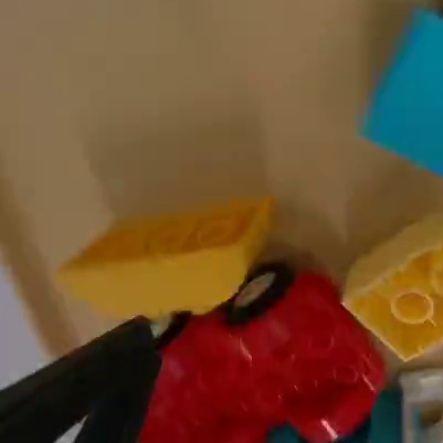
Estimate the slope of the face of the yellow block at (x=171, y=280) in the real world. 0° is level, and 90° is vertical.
5 degrees
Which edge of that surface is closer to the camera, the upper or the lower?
the upper edge
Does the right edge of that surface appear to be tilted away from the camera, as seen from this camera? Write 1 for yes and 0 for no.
0
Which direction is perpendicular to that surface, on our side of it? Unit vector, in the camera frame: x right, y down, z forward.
[-0.39, 0.40, -0.83]
